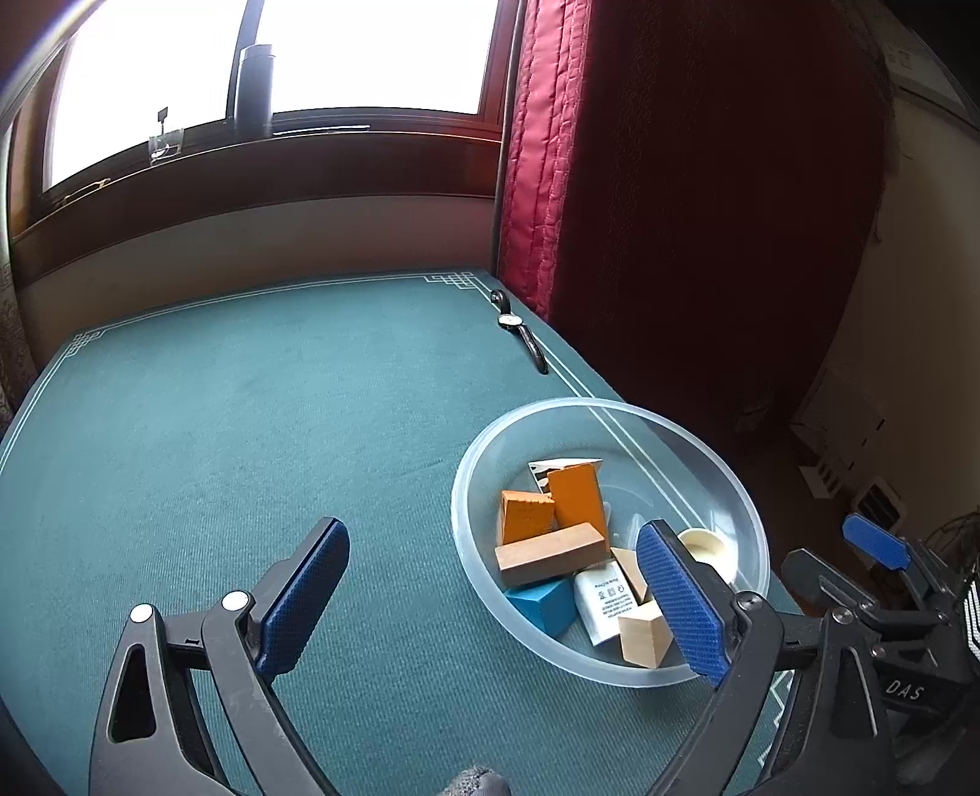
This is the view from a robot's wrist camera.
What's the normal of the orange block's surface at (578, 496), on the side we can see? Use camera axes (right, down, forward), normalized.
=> (-0.26, -0.20, -0.94)
